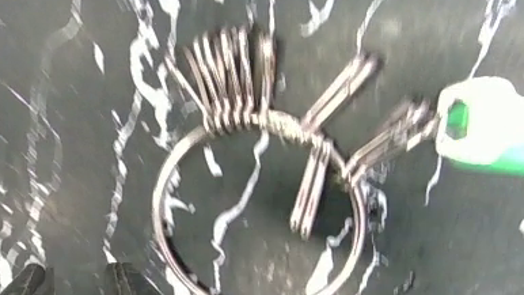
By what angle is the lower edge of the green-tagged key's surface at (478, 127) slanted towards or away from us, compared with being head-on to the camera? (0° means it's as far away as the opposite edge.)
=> 4 deg away.
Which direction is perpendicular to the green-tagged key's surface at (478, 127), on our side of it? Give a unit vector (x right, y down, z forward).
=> [-0.24, 0.09, -0.97]
